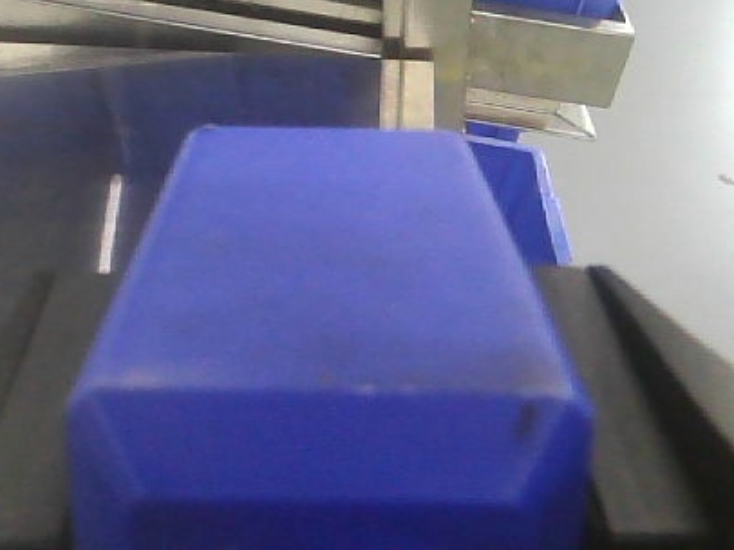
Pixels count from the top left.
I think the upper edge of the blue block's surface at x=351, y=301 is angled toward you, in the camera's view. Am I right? no
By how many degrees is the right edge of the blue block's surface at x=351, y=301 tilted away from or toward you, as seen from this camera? 0 degrees
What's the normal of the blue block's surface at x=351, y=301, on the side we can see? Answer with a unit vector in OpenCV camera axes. (0.00, -0.85, -0.53)
